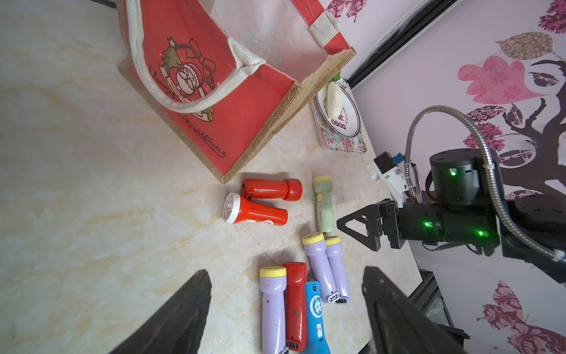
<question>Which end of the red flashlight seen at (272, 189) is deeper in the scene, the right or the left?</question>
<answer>right</answer>
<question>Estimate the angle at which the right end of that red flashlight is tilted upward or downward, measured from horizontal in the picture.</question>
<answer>down by 2°</answer>
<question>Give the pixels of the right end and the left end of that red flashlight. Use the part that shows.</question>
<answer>(302, 190) and (241, 188)</answer>
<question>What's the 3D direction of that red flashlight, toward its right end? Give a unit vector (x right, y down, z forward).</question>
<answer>[0.86, 0.06, 0.51]</answer>
